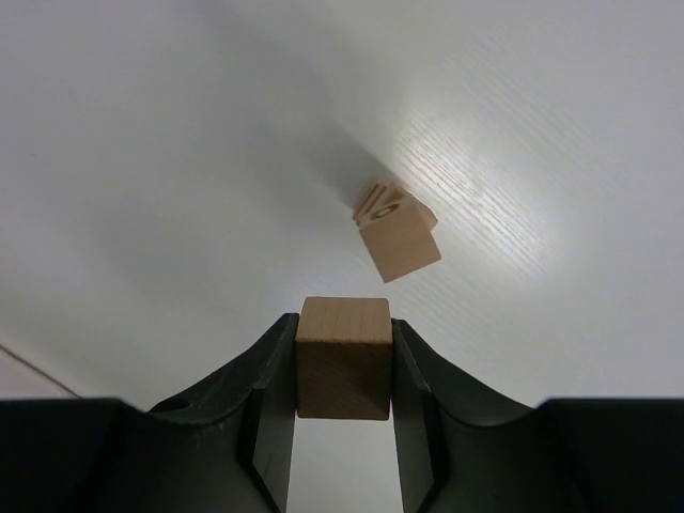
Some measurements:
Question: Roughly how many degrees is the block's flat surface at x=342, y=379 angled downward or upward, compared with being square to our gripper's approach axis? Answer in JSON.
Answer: {"direction": "up", "degrees": 28}

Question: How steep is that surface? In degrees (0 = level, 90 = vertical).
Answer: 2°

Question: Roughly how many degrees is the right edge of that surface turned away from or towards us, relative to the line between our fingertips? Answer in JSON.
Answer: {"direction": "towards", "degrees": 3}

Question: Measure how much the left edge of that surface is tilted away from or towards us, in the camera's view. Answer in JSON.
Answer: {"direction": "away", "degrees": 4}

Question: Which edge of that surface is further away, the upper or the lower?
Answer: lower

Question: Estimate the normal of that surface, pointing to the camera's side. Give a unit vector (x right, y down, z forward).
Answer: x=-0.06, y=0.35, z=-0.93

